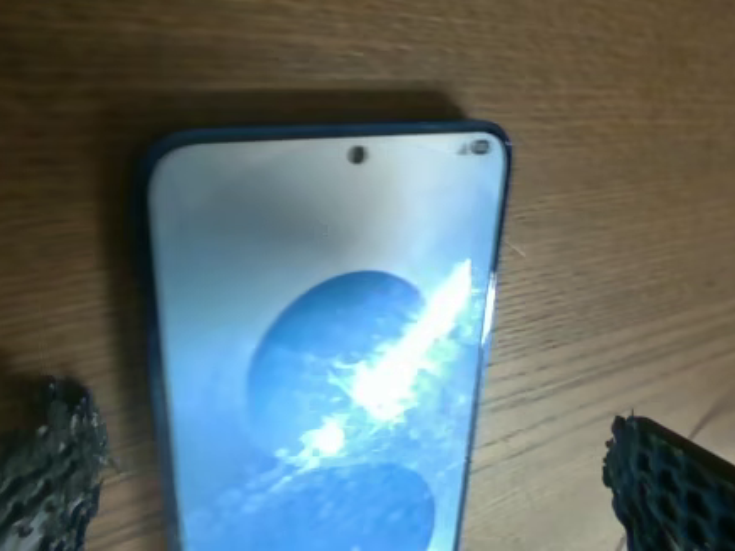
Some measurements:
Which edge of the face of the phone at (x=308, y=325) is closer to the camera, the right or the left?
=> The left edge.
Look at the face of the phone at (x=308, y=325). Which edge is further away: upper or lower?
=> The lower edge.
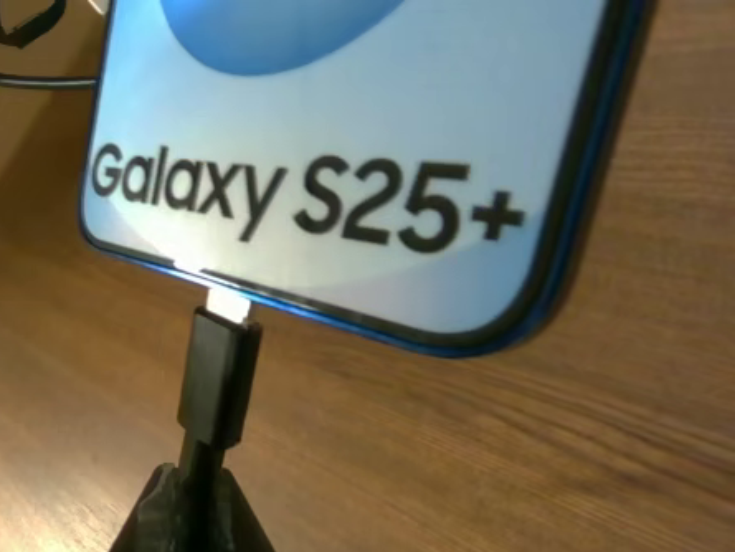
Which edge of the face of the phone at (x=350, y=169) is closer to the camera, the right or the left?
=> The right edge.
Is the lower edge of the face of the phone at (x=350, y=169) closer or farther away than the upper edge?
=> Closer.
